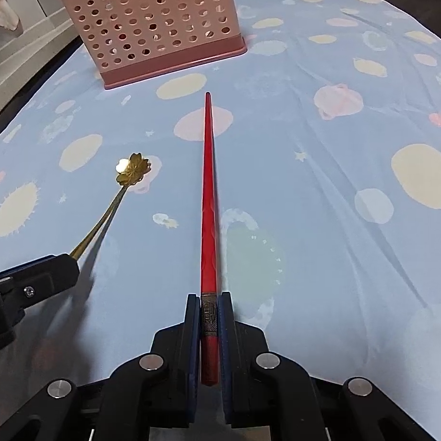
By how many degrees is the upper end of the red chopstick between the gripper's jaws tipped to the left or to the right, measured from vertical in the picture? 0°.
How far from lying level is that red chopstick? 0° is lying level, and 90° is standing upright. 8°.
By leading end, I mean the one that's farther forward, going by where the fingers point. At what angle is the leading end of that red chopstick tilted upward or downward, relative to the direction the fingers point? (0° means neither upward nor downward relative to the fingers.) Up by 33°.
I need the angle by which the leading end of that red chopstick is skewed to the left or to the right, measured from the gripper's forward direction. 0°.
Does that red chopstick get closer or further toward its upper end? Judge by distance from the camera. Further.
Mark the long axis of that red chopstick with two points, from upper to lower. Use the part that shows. column 208, row 92 and column 210, row 386
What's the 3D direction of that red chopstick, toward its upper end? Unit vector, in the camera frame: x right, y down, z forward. [-0.03, -0.72, 0.70]
